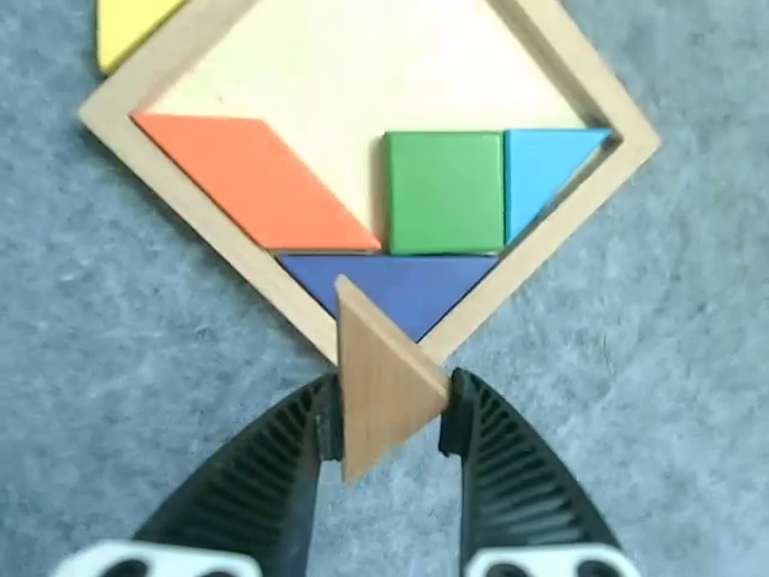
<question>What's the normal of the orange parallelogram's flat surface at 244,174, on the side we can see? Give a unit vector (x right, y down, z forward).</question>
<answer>(0.20, 0.16, -0.97)</answer>
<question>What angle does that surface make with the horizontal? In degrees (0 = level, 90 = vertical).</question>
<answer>4°</answer>
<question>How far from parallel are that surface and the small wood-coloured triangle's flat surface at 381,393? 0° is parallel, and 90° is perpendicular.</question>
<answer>5°</answer>
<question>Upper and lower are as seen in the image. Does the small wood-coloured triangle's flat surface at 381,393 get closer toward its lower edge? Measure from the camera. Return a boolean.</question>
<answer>false</answer>
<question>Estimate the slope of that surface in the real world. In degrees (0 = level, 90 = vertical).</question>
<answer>4°</answer>
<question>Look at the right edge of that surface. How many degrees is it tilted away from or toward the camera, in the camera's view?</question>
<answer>7° away from the camera</answer>
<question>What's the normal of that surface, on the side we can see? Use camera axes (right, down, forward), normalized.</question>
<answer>(0.11, 0.17, -0.98)</answer>
